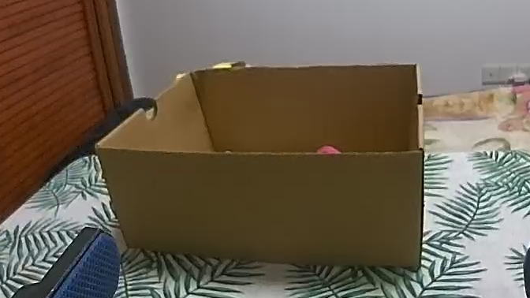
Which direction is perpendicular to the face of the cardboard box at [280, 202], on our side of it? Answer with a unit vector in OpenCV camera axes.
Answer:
x=-0.26, y=0.49, z=-0.83
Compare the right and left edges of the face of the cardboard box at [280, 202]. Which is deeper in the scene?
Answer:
The left edge.
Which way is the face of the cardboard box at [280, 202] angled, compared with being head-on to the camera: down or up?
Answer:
Down.
